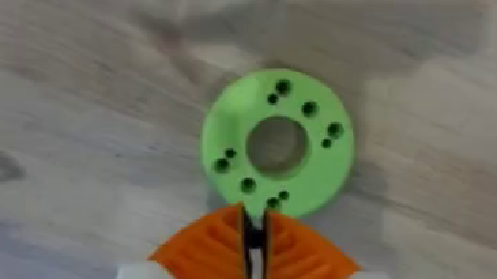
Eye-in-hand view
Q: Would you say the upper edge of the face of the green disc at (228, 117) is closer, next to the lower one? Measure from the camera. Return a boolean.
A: true
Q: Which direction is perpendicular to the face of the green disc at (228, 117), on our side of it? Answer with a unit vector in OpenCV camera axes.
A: [0.02, 0.20, -0.98]
